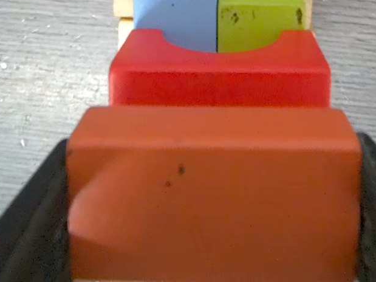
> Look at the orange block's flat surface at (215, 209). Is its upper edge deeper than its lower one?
nope
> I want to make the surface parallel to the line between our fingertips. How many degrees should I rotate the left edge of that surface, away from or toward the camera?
turn it 1 deg toward the camera
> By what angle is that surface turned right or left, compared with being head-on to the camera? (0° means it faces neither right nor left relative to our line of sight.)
1 deg left
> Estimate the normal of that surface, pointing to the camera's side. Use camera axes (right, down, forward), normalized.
x=-0.07, y=0.46, z=-0.89
